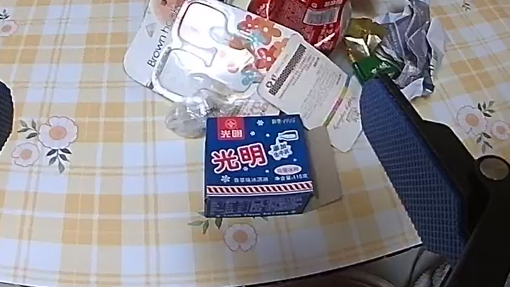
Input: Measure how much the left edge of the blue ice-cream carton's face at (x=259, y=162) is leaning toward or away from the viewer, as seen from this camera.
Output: Toward by 8 degrees.
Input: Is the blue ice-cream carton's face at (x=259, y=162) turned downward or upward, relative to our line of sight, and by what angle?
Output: Up by 30 degrees.
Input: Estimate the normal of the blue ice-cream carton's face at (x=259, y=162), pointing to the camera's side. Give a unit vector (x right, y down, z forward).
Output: [0.10, -0.54, -0.83]
